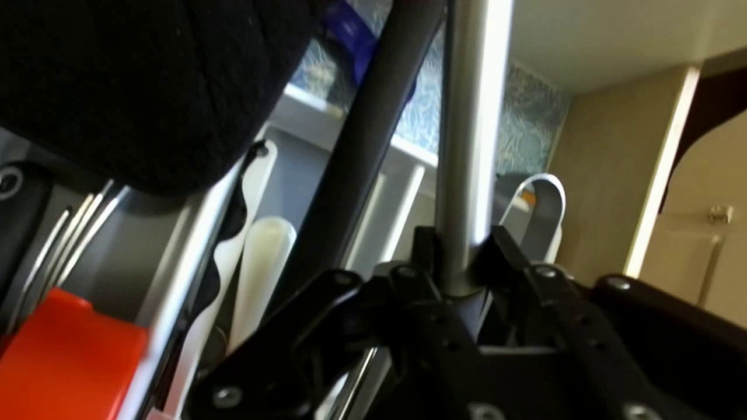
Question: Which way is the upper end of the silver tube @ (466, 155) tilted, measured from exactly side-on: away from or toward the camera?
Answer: toward

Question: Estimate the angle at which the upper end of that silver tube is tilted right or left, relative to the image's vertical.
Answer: right by 4 degrees

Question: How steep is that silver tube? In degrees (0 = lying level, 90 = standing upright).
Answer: 20 degrees

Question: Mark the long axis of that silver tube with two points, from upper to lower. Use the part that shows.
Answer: (478, 0) and (455, 296)

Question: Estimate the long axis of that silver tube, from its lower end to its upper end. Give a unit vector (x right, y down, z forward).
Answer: [-0.01, -0.93, -0.37]

